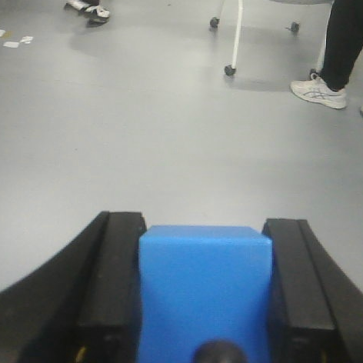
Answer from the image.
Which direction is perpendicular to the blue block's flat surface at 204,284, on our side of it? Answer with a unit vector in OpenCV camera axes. x=-0.02, y=0.11, z=-0.99
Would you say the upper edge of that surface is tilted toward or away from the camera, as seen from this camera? Toward
